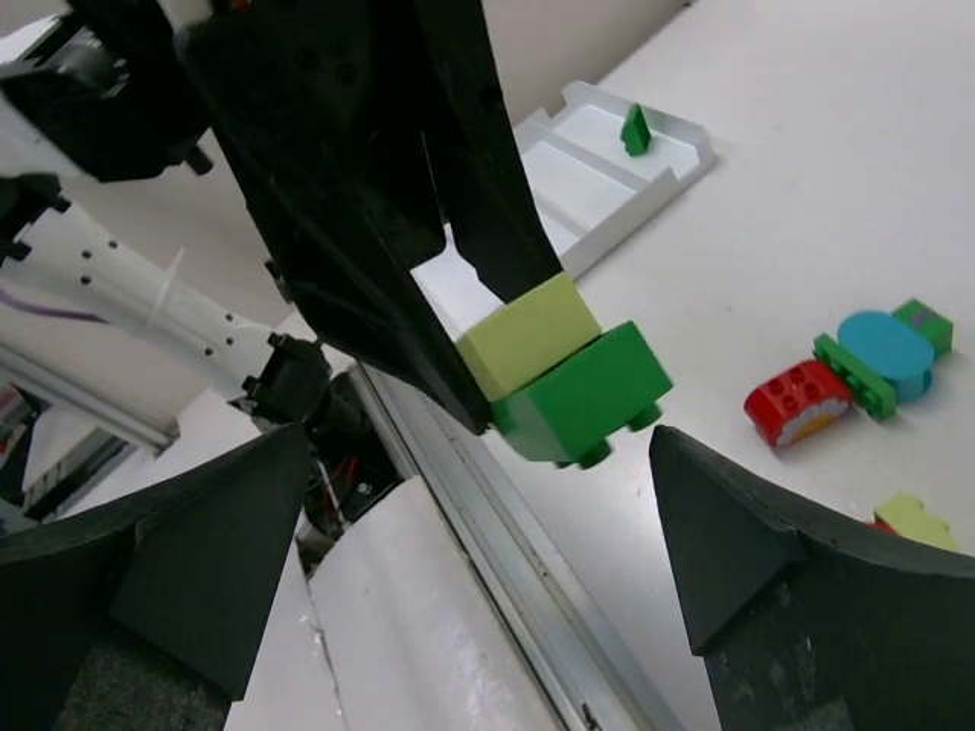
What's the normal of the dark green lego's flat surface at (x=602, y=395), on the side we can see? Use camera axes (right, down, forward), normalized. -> [0.12, -0.19, -0.98]
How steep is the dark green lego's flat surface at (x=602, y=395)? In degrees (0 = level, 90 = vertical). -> 45 degrees
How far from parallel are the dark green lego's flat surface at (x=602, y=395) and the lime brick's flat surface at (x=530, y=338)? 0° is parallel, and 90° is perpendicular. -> 5 degrees
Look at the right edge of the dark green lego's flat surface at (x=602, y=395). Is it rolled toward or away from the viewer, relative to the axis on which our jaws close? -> away
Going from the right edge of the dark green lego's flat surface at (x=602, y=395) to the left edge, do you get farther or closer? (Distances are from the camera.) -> closer
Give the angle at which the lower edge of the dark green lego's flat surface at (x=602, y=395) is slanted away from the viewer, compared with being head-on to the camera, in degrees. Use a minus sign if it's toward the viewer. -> -9
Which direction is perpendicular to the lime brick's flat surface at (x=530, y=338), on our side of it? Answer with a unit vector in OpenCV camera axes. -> [0.18, -0.13, -0.98]
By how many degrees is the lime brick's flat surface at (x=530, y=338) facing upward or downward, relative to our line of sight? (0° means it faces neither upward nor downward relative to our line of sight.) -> up by 10 degrees
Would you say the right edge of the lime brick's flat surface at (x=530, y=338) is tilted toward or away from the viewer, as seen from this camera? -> away
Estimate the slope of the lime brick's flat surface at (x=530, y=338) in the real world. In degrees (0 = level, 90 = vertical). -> 50 degrees
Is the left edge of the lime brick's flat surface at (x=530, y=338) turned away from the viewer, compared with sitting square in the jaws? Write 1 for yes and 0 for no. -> 0
